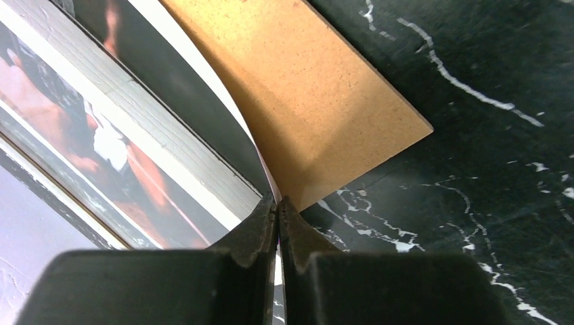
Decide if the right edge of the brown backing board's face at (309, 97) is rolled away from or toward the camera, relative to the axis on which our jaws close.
Toward the camera.

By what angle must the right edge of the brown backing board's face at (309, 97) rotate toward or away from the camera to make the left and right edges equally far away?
Turn it away from the camera by 24 deg.

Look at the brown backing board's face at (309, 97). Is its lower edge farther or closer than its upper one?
Farther.

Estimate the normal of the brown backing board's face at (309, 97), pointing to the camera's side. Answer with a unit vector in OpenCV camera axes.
(-0.43, 0.56, -0.71)

